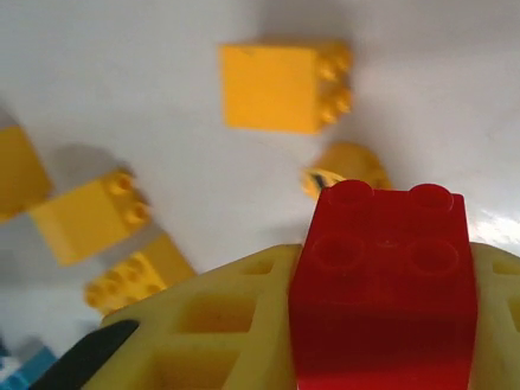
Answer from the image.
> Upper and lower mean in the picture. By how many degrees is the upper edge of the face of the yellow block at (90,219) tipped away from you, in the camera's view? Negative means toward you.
-8
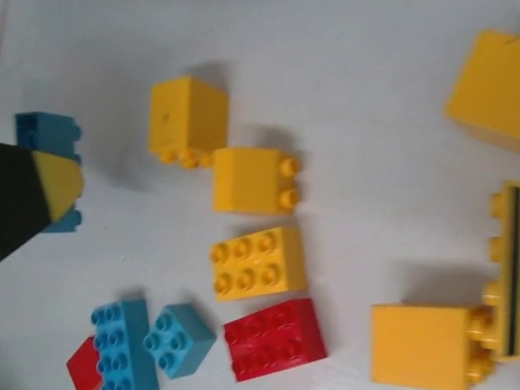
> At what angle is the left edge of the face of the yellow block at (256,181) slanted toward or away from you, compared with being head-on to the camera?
8 degrees toward
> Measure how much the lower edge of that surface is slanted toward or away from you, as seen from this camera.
8 degrees toward
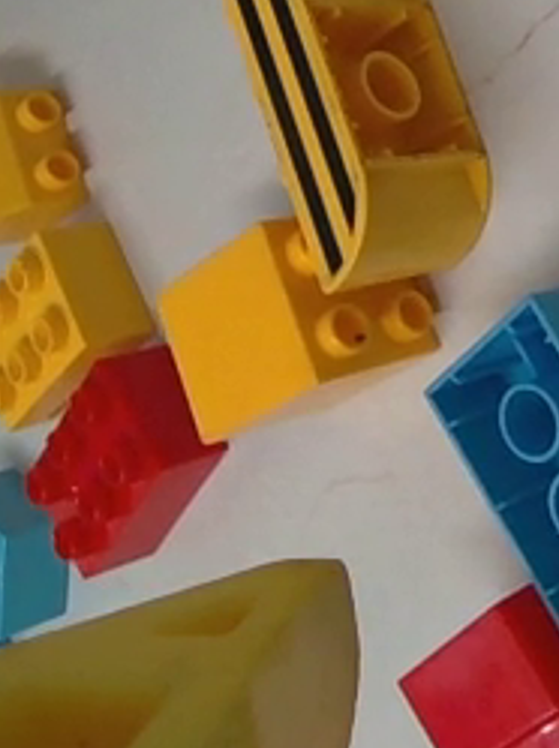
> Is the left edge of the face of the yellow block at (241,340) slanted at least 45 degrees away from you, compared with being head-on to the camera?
yes
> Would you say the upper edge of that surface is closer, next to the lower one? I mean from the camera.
yes
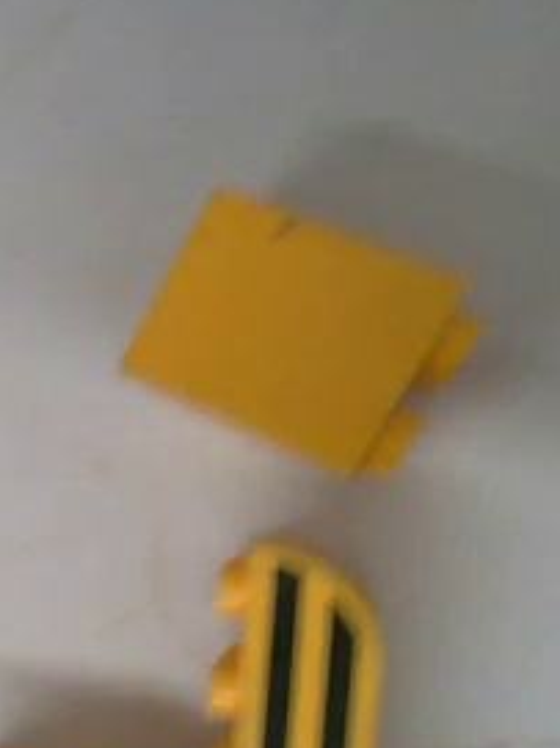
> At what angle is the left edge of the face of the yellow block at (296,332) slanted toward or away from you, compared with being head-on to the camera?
3 degrees away
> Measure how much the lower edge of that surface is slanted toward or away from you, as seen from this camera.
8 degrees toward
